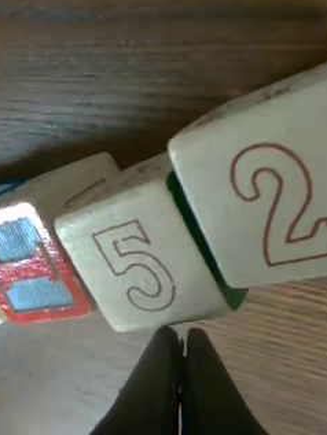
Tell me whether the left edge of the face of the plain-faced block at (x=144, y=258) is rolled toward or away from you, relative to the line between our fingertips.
away
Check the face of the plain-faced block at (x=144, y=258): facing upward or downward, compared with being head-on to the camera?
down
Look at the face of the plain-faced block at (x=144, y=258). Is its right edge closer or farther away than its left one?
closer
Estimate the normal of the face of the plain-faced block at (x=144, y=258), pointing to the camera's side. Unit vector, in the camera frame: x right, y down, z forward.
[-0.39, 0.41, -0.82]
